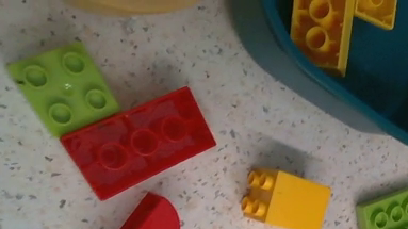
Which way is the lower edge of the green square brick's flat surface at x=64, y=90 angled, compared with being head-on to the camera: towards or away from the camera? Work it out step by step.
Normal (right, down, forward): (0.30, -0.11, -0.95)
Result: Towards
